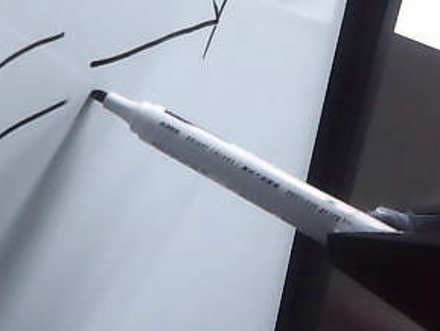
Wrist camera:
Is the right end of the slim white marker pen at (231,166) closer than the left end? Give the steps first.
Ends: right (384,249); left (92,91)
Axis, left to right (right, down, forward): [0.86, 0.47, -0.21]
Result: Yes

